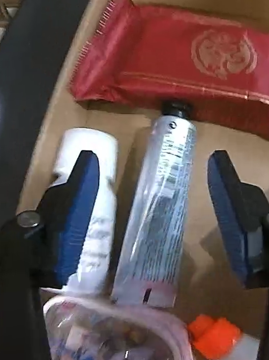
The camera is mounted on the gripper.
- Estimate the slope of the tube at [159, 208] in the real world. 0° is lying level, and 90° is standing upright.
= 2 degrees
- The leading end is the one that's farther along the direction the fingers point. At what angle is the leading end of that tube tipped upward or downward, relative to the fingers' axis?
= upward by 44 degrees
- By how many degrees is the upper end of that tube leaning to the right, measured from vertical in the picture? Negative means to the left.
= 10
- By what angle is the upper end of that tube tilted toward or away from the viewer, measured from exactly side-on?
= away from the viewer by 8 degrees
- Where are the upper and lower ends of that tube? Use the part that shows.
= [177, 105] and [139, 308]
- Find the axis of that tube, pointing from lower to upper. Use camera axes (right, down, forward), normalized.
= (0.20, -0.96, 0.19)
